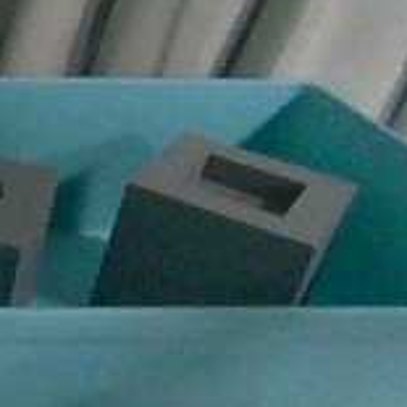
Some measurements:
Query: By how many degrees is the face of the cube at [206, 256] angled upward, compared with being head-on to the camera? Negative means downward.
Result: -23
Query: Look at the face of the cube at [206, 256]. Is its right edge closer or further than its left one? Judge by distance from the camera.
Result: Closer.
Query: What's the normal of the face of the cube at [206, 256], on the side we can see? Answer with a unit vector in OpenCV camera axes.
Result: (-0.29, 0.33, -0.90)
